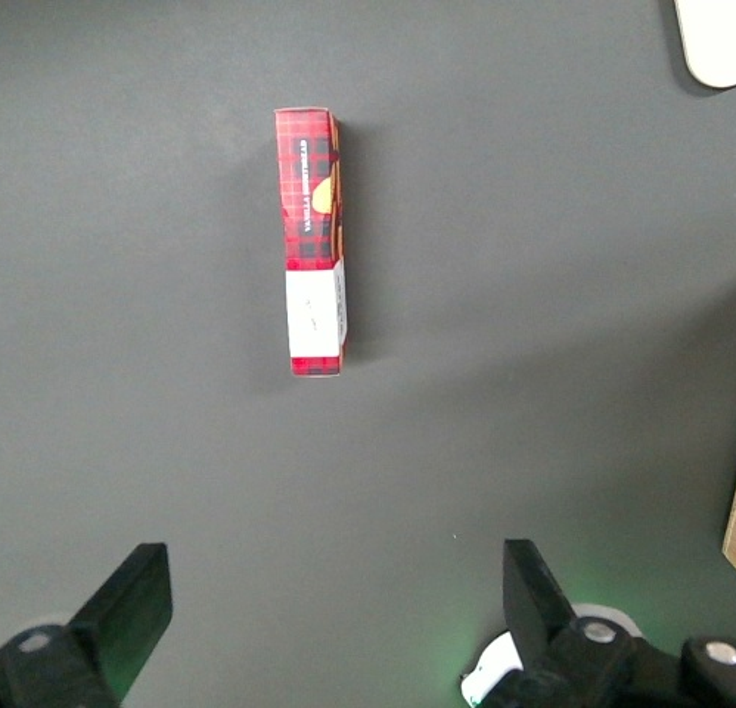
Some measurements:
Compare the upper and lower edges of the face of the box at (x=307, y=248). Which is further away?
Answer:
The lower edge.
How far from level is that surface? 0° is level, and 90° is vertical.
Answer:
2 degrees.
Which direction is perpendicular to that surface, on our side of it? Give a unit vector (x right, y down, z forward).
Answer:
[0.01, 0.32, -0.95]
